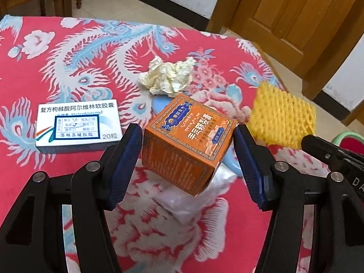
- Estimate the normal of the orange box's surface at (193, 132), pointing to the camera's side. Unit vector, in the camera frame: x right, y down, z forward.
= x=0.13, y=-0.59, z=-0.79
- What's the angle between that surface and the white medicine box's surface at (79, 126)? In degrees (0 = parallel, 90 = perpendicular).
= 11°.
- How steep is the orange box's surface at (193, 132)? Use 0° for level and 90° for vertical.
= 10°.
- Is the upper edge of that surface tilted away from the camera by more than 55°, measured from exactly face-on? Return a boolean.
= False
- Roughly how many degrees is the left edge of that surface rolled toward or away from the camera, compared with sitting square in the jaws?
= 8° toward.
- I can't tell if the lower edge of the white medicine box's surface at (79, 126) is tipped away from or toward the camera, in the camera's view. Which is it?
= Toward.
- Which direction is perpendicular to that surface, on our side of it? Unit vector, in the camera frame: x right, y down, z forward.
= x=0.25, y=-0.46, z=-0.85
